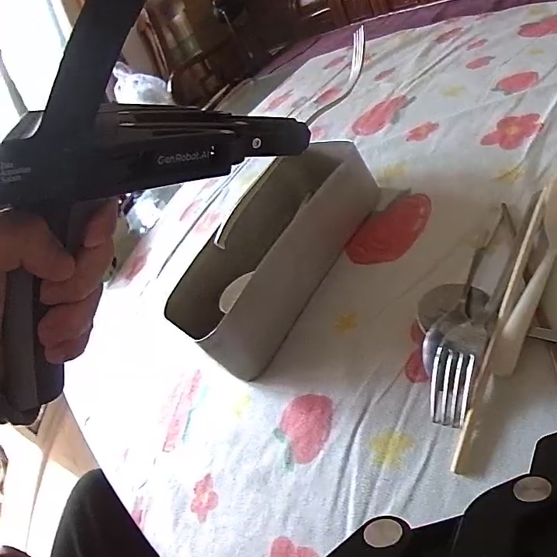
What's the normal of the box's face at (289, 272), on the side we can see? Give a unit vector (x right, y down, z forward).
(0.55, 0.14, -0.82)
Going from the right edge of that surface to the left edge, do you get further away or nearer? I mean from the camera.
nearer
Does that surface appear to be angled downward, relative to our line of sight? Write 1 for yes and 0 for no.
1
